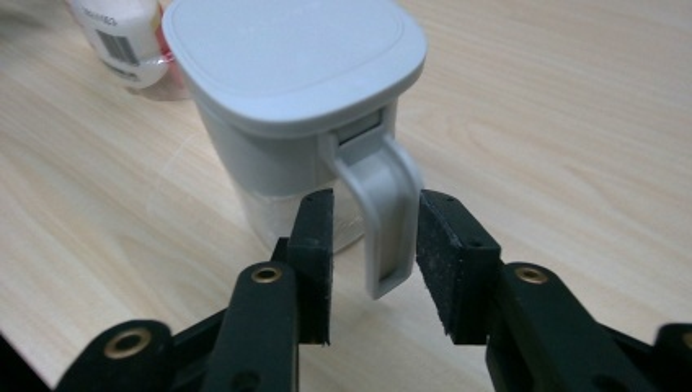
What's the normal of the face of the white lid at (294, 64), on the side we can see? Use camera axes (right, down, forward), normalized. [0.05, -0.53, -0.85]
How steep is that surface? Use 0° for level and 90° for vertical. 4°
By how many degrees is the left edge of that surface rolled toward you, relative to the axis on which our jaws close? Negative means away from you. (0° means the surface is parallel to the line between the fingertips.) 3
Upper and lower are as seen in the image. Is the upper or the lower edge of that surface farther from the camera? Upper
